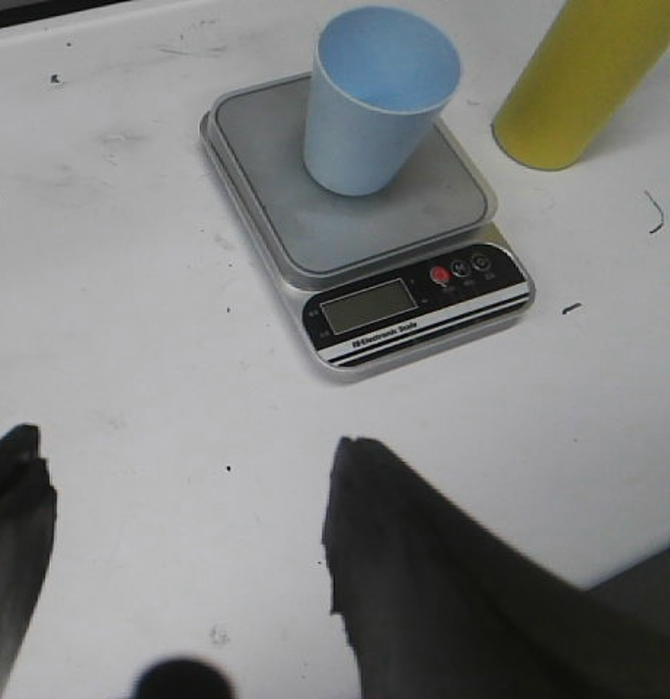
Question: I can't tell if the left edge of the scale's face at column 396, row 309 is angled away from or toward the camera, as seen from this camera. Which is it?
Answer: Toward the camera.

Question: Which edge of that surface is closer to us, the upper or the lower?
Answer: The lower edge.

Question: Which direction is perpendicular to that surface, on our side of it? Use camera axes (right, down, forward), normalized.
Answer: [0.29, -0.34, -0.90]

